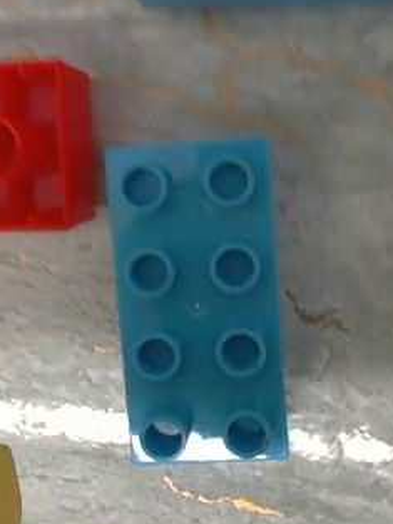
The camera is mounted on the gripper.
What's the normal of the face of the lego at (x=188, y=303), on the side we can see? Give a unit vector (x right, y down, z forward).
(-0.11, 0.15, -0.98)

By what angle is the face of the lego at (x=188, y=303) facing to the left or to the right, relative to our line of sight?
Left by 7 deg.

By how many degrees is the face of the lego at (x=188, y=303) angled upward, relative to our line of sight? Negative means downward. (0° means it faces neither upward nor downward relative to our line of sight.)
-12

